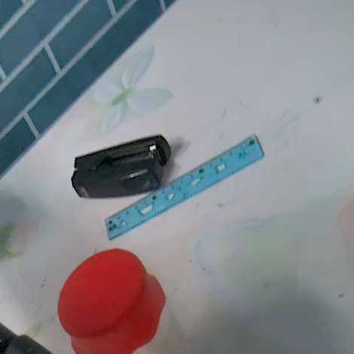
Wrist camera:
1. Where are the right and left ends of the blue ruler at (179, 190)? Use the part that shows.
(261, 146) and (105, 231)
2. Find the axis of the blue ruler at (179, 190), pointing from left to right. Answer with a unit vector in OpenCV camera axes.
[0.92, -0.40, -0.02]
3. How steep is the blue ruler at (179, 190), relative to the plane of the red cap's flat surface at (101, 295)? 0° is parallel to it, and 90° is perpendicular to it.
0°
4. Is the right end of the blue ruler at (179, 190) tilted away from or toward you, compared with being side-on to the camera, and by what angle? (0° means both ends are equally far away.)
1° toward me
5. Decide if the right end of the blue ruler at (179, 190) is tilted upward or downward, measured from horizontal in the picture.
upward
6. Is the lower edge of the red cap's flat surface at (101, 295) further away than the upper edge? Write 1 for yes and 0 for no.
0
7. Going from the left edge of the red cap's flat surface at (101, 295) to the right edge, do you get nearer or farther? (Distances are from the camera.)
nearer
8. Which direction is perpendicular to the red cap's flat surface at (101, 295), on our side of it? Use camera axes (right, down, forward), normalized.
[-0.31, -0.67, -0.68]
